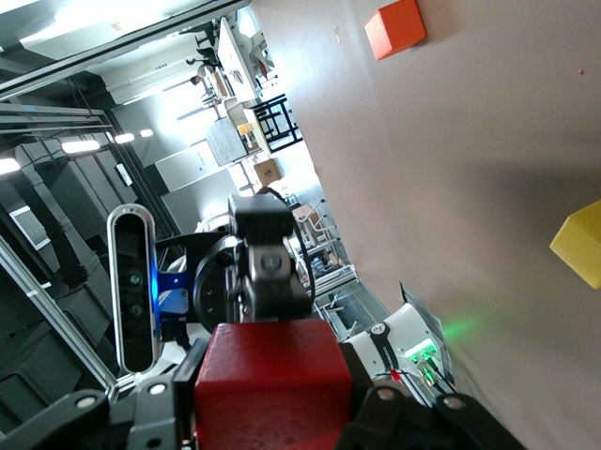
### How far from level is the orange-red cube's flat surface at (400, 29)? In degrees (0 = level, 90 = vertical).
85 degrees.

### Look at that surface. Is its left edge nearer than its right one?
Yep.

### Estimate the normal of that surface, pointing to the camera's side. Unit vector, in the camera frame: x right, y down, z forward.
x=0.11, y=0.24, z=-0.97

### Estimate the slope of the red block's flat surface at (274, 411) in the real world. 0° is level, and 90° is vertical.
88 degrees.

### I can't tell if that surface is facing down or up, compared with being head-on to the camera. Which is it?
Down.

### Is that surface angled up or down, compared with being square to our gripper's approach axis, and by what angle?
2 degrees down.

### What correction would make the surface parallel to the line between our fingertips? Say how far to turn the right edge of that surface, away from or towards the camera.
Turn it 7 degrees towards the camera.

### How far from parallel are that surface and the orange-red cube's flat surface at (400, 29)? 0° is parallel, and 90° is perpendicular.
6 degrees.

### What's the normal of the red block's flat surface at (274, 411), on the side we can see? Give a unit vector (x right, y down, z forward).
x=0.12, y=0.14, z=-0.98

